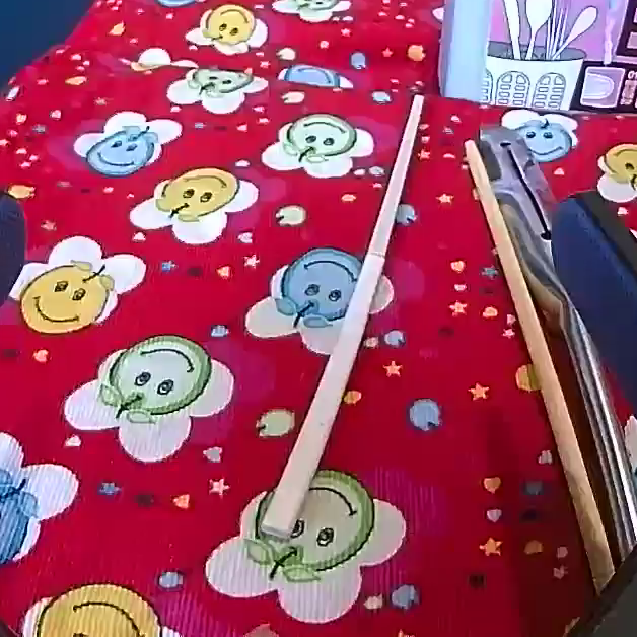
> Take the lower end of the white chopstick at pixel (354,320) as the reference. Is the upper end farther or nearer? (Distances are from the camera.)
farther
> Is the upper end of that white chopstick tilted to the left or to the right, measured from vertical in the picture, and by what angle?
18 deg right
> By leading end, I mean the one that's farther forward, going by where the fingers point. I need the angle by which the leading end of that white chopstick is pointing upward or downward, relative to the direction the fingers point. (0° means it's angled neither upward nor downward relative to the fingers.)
11 deg up
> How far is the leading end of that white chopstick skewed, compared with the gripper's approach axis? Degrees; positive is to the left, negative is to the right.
-19
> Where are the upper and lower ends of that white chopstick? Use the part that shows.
(420,95) and (274,537)
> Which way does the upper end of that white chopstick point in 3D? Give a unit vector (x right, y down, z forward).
(0.28, -0.77, 0.57)
